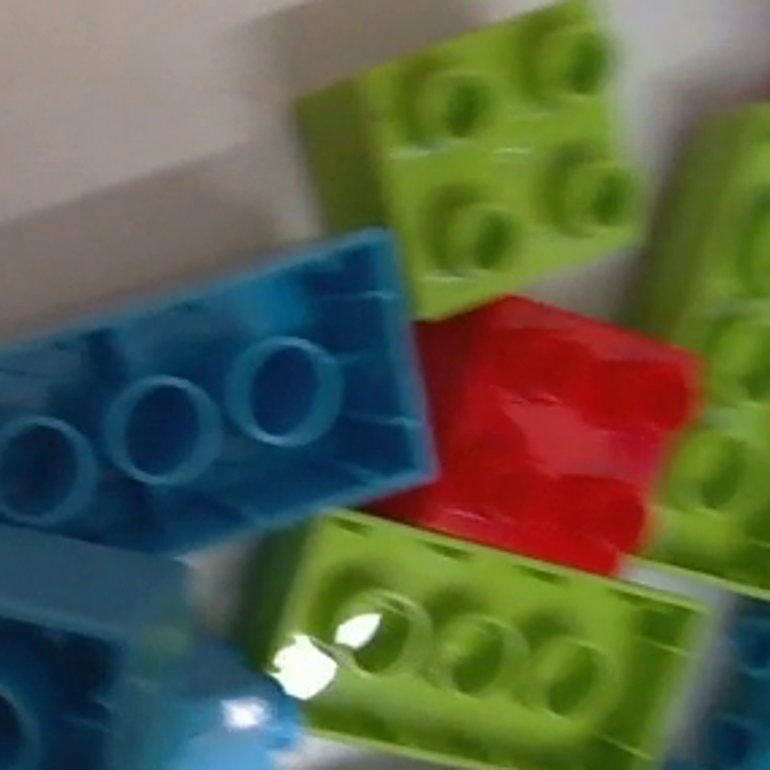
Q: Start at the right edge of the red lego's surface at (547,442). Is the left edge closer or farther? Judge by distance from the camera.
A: closer
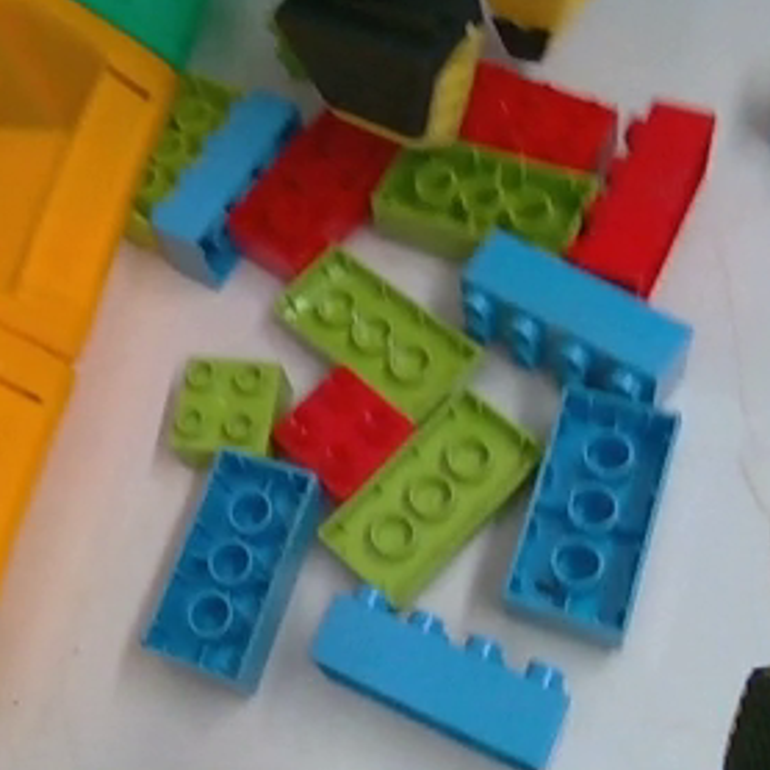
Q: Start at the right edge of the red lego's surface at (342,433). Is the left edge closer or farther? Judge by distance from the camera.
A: farther
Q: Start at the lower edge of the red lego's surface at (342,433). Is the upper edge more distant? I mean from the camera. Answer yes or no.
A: yes
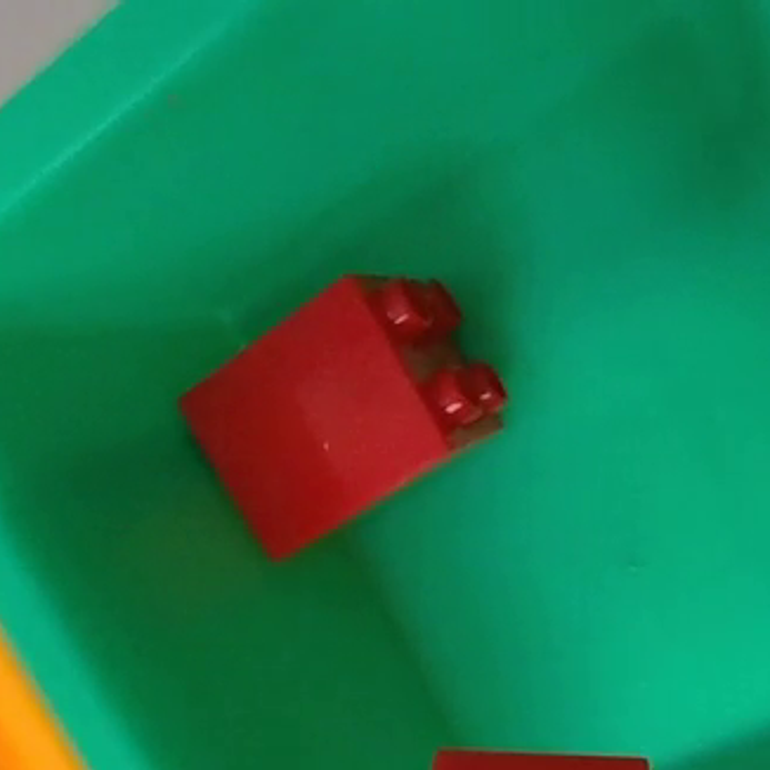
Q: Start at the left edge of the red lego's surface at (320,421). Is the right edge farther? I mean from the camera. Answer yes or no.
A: no
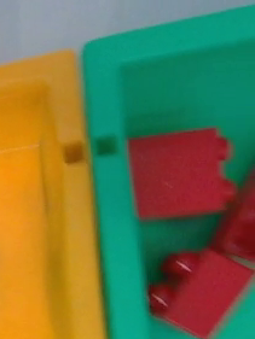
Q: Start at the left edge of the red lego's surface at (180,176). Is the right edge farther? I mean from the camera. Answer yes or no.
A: yes
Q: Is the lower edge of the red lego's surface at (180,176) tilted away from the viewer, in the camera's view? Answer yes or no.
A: no
